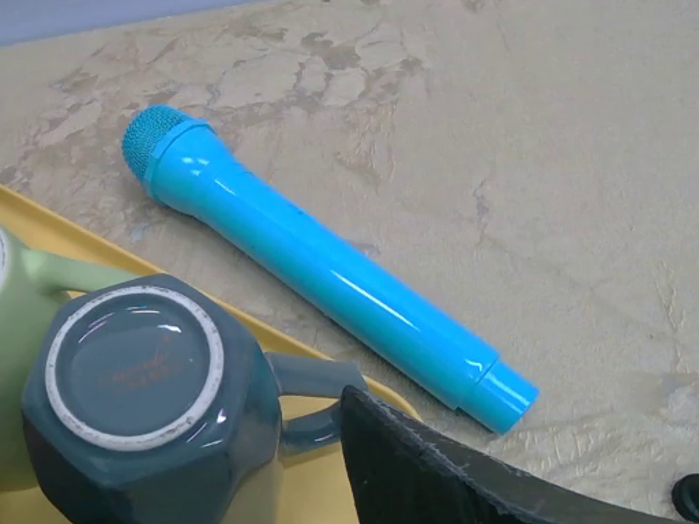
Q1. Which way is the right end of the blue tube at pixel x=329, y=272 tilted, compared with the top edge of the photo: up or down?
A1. Down.

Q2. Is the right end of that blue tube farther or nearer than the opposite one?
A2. Nearer.

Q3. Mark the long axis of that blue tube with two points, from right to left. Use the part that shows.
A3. x=519, y=418 and x=155, y=139

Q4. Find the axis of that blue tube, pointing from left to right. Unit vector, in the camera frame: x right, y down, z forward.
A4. [0.77, 0.59, -0.24]

